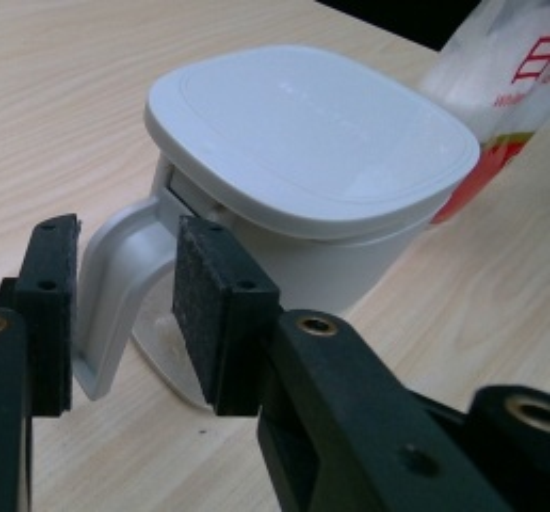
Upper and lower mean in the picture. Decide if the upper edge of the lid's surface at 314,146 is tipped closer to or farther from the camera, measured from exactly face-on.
Farther
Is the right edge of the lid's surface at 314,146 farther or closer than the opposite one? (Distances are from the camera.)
Farther
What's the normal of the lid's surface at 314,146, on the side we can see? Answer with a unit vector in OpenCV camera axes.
(0.33, -0.62, -0.71)
